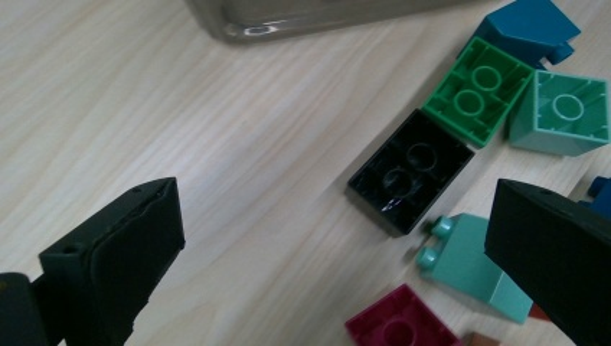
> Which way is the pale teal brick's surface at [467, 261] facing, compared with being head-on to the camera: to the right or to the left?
To the left
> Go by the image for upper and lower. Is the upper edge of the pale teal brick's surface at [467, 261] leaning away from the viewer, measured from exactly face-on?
Yes
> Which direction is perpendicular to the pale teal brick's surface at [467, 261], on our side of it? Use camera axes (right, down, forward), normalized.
(-0.63, -0.55, -0.55)
